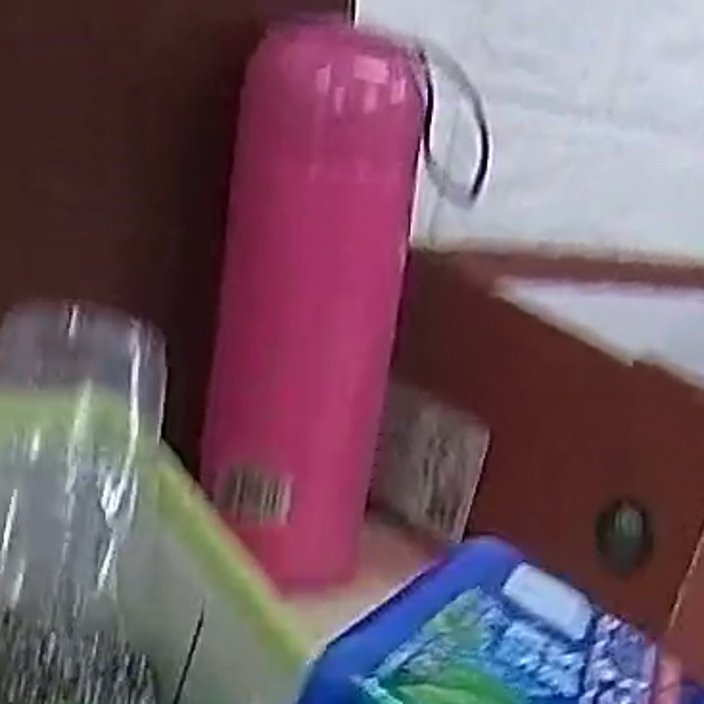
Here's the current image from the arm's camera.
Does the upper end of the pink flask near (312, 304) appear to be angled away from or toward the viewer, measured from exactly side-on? Toward the viewer.
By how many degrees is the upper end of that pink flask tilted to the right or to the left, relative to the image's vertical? 8° to the right.
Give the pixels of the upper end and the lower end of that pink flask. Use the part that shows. (346, 20) and (268, 588)
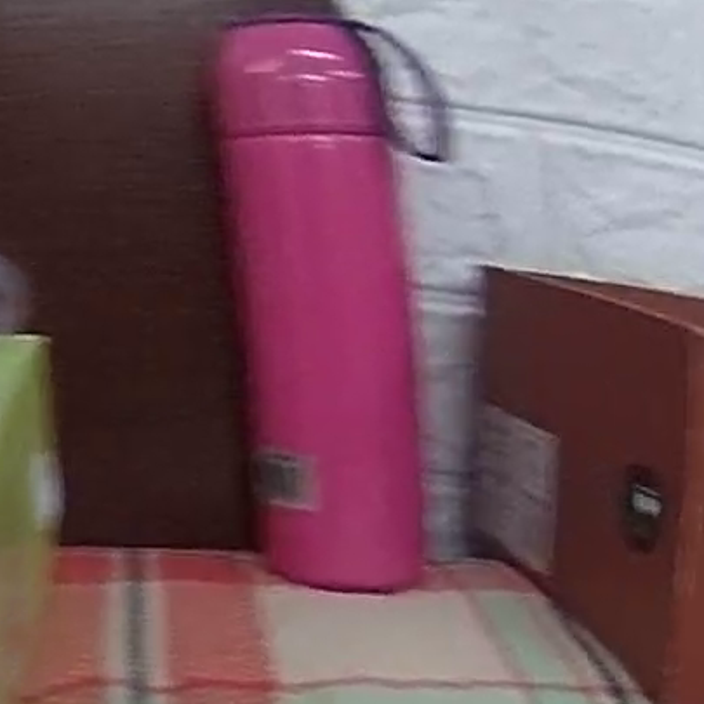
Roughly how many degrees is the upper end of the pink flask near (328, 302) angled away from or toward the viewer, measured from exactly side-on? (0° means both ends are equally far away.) 2° toward the viewer.
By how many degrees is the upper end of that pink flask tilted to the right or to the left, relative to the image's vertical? 4° to the left.
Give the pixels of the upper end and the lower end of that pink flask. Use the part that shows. (294, 19) and (336, 589)
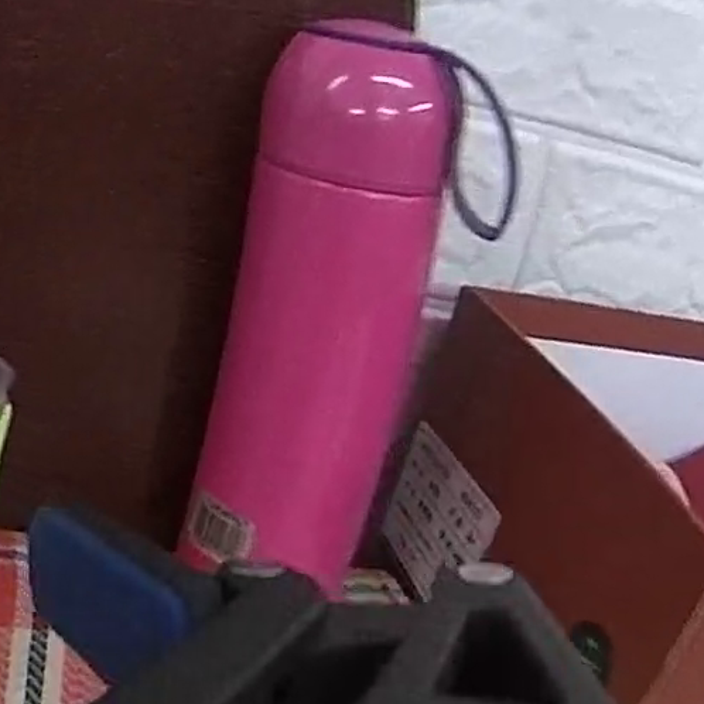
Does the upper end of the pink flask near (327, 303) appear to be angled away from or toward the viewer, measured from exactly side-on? Toward the viewer.
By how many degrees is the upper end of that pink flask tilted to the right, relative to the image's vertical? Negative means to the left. 11
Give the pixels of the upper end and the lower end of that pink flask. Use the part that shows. (369, 20) and (256, 579)
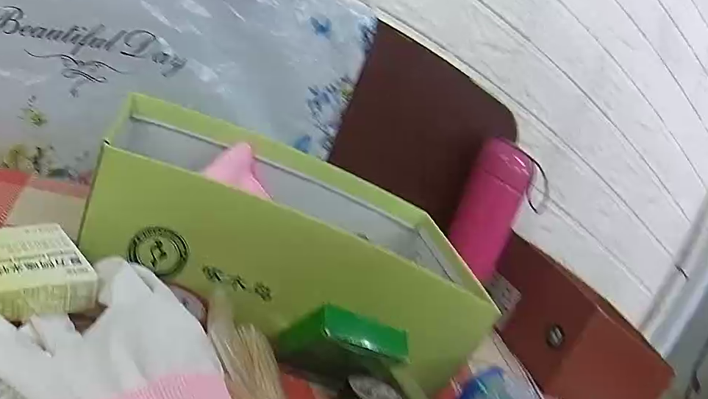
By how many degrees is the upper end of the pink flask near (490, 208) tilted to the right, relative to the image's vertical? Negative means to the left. 19
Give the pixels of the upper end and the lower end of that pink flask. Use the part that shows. (511, 142) and (465, 273)
